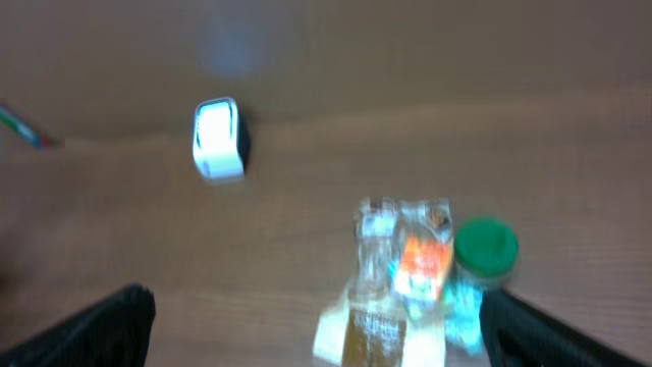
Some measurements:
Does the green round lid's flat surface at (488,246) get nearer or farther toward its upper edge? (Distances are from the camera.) farther
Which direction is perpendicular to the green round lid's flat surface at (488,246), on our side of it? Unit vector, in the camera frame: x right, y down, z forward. (-0.24, -0.59, -0.77)
